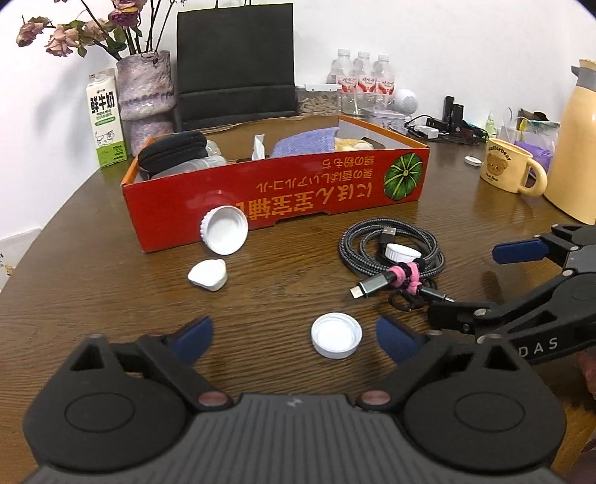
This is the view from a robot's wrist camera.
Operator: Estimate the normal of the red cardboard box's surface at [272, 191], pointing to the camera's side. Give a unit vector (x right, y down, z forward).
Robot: x=0.36, y=0.57, z=-0.74
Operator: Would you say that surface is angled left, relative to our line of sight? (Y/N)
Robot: N
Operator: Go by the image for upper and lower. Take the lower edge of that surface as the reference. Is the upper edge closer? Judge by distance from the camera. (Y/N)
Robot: Y
